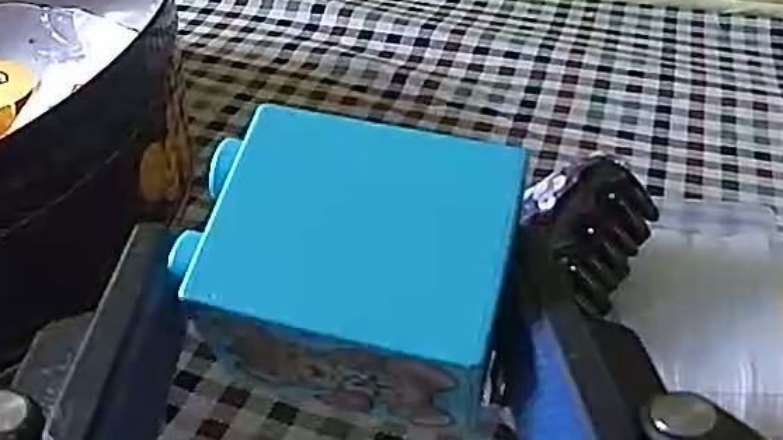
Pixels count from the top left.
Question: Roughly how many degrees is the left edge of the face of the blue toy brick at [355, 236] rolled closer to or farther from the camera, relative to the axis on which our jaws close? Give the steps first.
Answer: Normal (right, down, forward): [-0.04, -0.46, -0.89]
Line between the fingertips: [1.00, -0.01, 0.07]
Result: 6° farther from the camera

